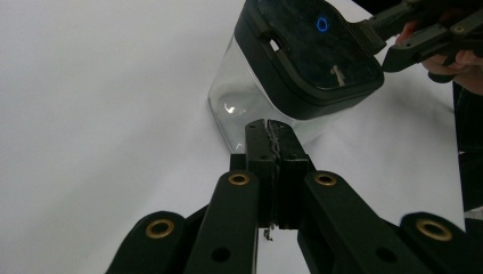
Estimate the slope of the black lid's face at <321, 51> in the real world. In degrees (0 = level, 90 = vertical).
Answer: 5°
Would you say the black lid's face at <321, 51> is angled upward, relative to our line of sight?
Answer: yes
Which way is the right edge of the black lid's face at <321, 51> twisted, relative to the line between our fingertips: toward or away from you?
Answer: away
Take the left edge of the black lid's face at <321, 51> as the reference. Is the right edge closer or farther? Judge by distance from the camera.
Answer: farther
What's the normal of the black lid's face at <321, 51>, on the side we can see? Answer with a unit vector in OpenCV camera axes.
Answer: [0.30, -0.42, -0.86]
